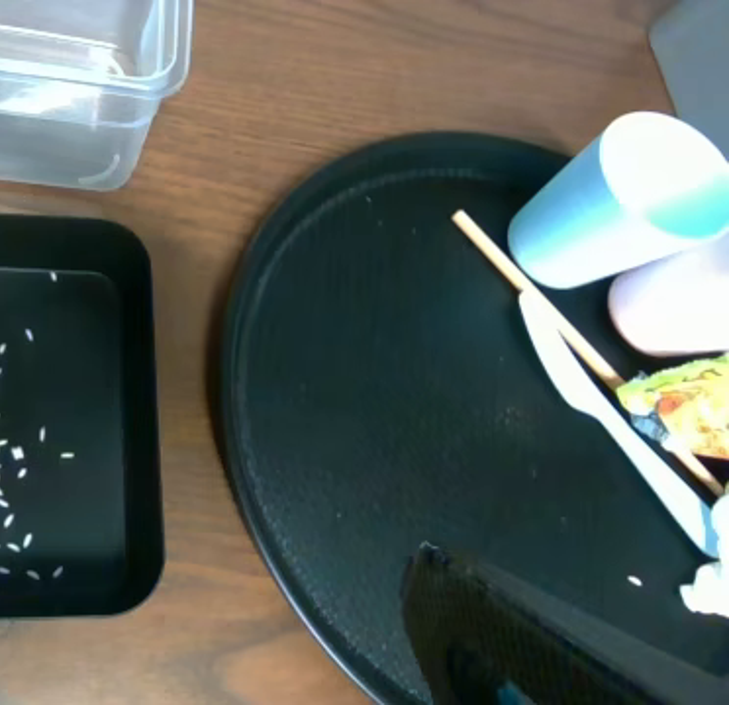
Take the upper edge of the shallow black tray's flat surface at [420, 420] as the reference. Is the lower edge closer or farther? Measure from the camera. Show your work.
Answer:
Normal (right, down, forward): (0.47, -0.33, -0.82)
Result: closer
